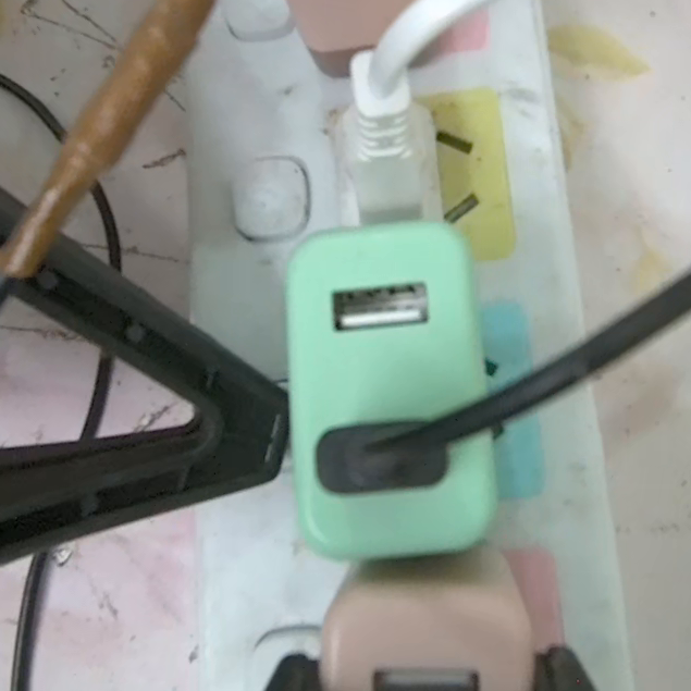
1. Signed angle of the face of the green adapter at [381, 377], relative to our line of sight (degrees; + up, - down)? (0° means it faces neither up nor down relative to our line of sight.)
6
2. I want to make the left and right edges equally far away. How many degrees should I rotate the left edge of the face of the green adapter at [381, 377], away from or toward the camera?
turn it toward the camera by 6 degrees
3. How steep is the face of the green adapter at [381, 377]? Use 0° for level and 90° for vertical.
1 degree
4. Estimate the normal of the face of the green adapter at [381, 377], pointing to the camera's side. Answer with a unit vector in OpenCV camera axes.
(-0.15, -0.14, -0.98)
